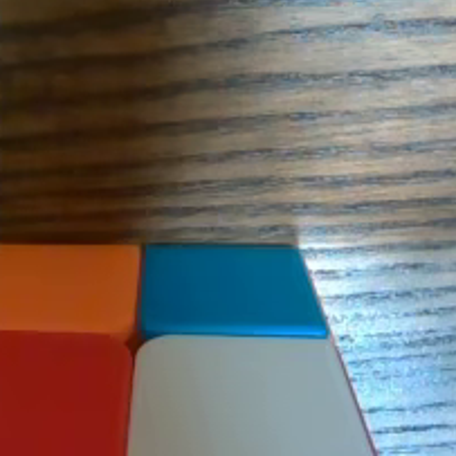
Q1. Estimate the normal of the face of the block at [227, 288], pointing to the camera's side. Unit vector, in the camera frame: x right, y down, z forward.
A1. x=0.03, y=-0.91, z=-0.41

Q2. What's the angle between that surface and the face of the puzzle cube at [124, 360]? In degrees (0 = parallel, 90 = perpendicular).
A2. 1°

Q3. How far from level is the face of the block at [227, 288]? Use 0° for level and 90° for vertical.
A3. 90°

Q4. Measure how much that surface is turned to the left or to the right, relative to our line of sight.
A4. right by 4°

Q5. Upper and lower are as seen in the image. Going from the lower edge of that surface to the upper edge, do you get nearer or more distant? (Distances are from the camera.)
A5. more distant

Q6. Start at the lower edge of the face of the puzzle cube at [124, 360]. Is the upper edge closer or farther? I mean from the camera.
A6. farther

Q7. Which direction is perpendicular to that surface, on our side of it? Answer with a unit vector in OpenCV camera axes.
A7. x=0.03, y=-0.91, z=-0.41

